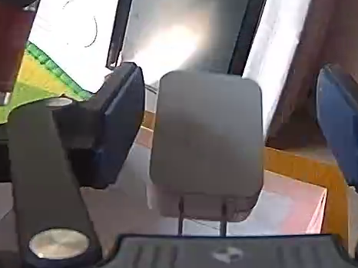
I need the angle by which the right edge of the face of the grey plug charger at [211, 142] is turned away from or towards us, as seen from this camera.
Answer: away by 3°
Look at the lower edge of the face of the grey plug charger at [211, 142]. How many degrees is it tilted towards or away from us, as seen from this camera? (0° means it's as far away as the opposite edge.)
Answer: towards by 17°
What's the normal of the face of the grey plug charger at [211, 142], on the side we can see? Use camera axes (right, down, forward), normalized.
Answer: (0.00, -0.30, -0.95)
